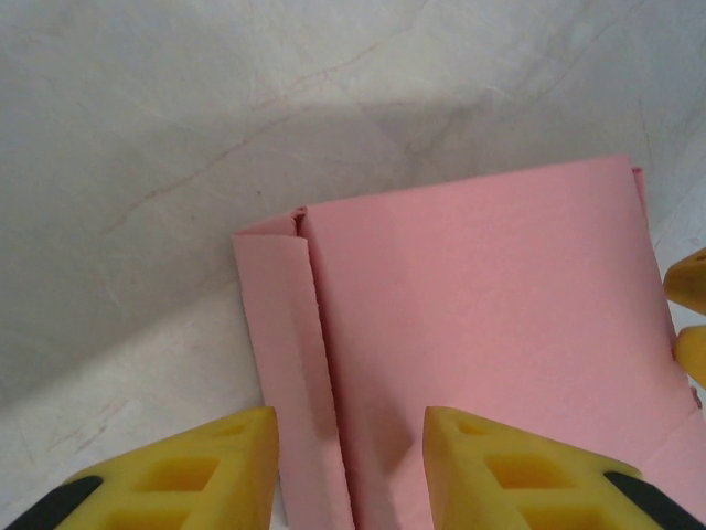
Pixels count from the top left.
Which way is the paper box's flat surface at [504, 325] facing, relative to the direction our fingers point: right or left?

right

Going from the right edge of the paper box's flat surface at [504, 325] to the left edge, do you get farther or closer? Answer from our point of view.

closer

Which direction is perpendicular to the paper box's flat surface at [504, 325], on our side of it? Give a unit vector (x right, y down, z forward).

x=0.50, y=-0.11, z=-0.86

